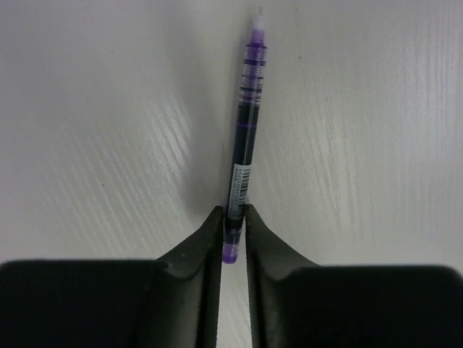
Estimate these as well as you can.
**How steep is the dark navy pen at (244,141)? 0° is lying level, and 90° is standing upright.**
2 degrees

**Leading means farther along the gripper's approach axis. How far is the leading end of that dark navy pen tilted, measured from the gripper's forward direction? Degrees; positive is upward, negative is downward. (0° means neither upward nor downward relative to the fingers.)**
60

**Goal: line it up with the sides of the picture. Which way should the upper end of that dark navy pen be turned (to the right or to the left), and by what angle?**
turn it 7 degrees to the left

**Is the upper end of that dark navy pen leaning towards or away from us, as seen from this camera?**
towards us

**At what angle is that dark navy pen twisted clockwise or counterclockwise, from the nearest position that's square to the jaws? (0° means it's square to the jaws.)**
8 degrees clockwise

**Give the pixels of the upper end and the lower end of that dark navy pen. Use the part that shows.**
(261,7) and (228,263)

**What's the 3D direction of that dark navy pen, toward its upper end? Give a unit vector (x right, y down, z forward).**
(0.11, -0.93, -0.34)

